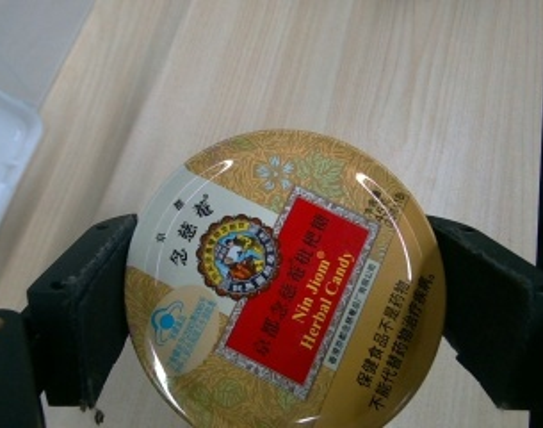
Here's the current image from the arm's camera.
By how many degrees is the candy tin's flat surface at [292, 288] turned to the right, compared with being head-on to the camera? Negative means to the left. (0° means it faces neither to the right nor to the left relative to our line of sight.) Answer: 7
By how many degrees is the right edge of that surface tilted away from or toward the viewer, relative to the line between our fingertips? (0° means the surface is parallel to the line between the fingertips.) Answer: 0 degrees
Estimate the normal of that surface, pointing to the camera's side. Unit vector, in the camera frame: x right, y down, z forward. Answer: [0.07, -0.15, -0.99]
